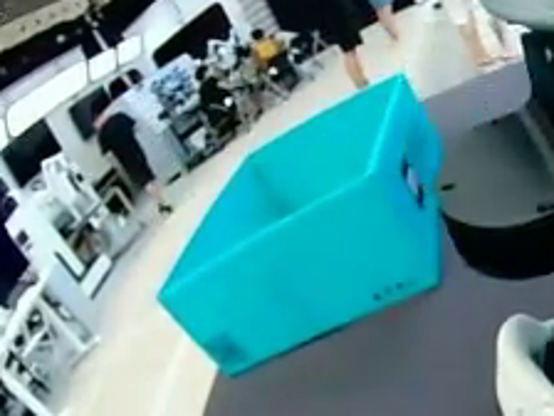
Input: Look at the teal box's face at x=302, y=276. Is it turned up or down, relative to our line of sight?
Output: Down.
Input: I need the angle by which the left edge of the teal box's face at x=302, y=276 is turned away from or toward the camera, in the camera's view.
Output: Away by 12°.
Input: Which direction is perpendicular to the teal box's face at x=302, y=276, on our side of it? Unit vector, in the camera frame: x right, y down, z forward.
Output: [-0.22, 0.50, -0.84]
